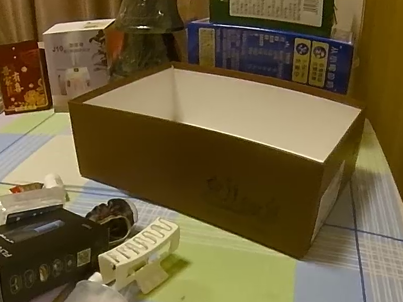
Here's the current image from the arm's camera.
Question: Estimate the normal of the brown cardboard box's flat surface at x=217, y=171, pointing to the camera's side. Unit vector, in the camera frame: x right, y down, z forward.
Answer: x=-0.52, y=0.38, z=-0.76

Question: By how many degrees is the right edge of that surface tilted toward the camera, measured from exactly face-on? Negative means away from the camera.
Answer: 33

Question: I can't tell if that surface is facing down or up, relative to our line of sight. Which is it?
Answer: down

